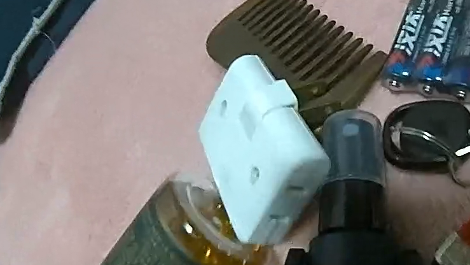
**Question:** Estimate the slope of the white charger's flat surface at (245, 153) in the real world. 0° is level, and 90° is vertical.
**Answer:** 17°

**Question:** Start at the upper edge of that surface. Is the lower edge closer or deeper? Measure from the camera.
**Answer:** closer

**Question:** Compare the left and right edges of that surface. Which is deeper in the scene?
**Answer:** left

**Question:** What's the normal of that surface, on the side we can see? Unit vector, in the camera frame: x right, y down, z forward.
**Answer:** x=-0.79, y=-0.27, z=-0.54

